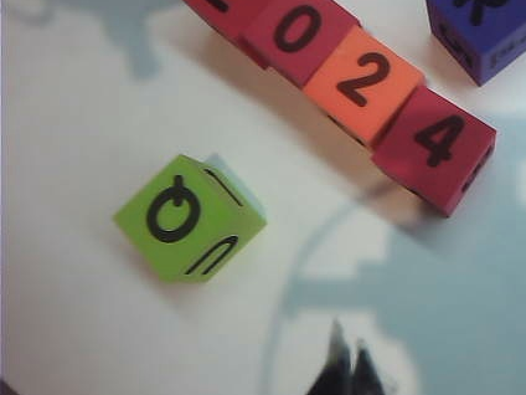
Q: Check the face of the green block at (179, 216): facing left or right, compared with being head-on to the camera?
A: Left.
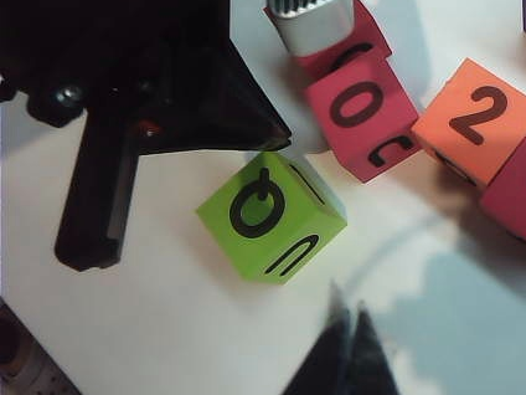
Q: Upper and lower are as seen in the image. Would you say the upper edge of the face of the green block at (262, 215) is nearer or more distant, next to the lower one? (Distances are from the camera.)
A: More distant.
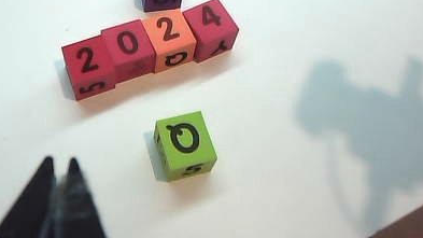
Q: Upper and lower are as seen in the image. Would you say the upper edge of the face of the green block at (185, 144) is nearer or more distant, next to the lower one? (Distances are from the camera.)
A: More distant.
